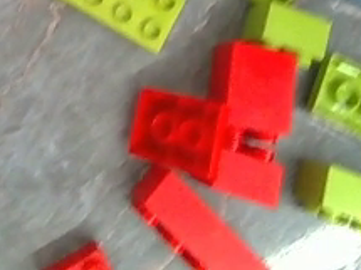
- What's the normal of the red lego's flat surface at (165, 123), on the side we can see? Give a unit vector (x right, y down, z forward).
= x=-0.50, y=-0.07, z=-0.86
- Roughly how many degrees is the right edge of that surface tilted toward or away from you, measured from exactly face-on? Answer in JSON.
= {"direction": "toward", "degrees": 32}
